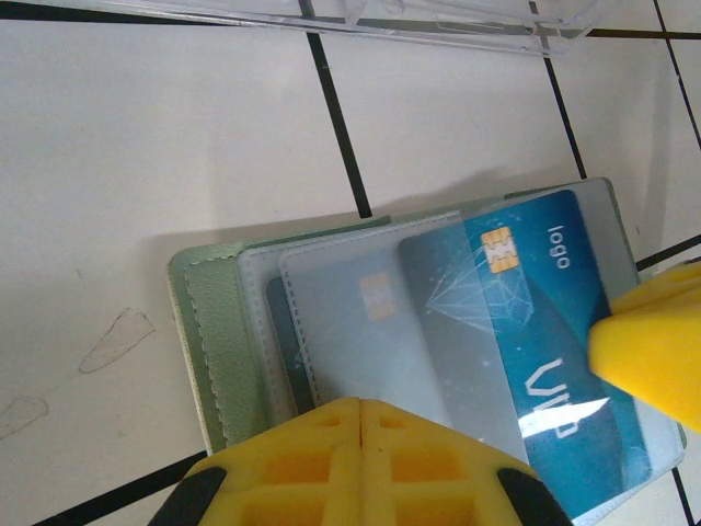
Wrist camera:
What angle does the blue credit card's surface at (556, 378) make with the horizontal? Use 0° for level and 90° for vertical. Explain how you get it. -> Normal (right, down, forward): (0.28, -0.06, -0.96)
Up: (0.45, -0.16, -0.88)
Result: 13°
